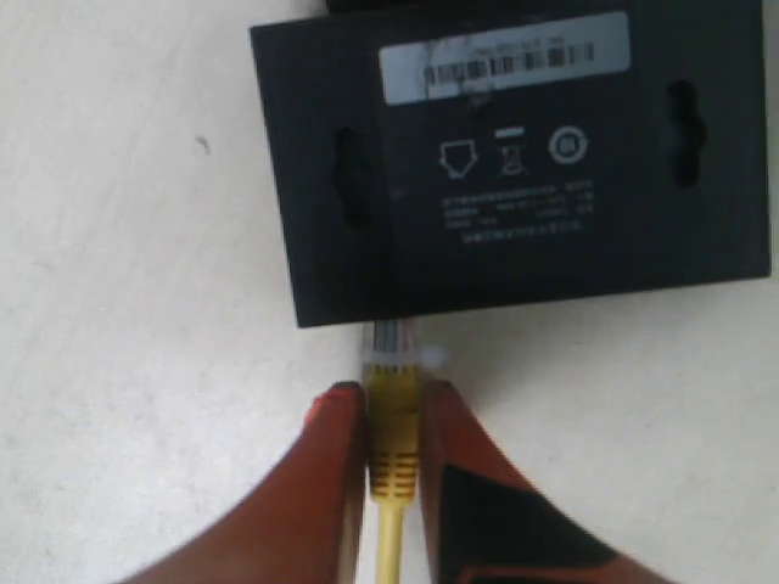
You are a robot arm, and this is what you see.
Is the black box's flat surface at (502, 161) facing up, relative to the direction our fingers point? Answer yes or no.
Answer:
Yes.
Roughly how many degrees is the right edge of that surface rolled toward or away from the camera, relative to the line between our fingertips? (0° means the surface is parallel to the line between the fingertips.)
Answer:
2 deg toward the camera.
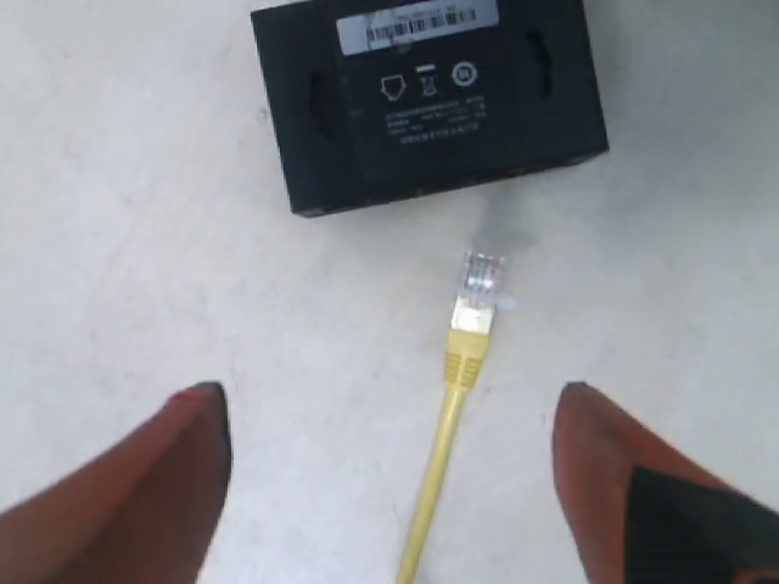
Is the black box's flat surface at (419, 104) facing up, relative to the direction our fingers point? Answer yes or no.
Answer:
Yes.
